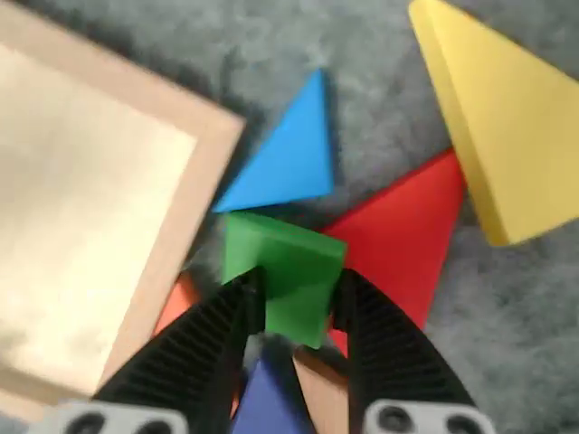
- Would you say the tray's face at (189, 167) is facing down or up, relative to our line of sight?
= Down.
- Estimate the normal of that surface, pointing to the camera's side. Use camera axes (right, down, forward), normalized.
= (-0.01, 0.32, -0.95)
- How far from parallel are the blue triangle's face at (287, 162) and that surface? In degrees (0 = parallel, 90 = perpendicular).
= 2 degrees.
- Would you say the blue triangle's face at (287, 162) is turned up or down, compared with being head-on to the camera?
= Down.
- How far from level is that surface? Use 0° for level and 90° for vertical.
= 2 degrees.
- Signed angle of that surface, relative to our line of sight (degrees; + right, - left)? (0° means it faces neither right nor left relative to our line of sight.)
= 1
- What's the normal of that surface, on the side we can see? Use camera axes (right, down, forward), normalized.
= (0.02, 0.31, -0.95)
